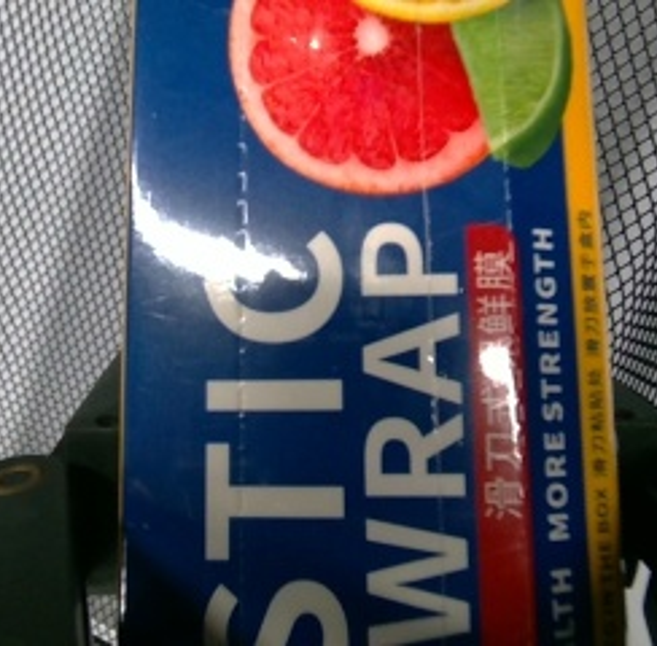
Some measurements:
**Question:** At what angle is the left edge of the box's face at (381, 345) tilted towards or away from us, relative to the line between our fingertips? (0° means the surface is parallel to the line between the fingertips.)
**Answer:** Away by 4 degrees

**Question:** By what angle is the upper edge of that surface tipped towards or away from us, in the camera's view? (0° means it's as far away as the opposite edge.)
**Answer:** Away by 2 degrees

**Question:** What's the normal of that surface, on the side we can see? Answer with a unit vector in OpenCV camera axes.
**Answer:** x=0.01, y=-0.06, z=-1.00

